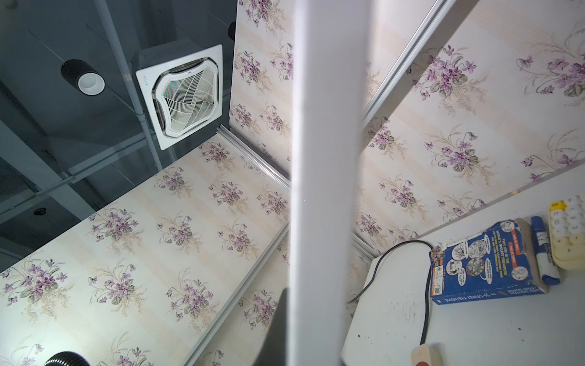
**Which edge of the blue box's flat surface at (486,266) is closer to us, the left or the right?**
Right

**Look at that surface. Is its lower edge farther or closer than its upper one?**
Closer

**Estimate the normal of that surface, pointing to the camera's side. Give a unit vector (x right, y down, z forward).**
(-0.84, -0.54, 0.05)

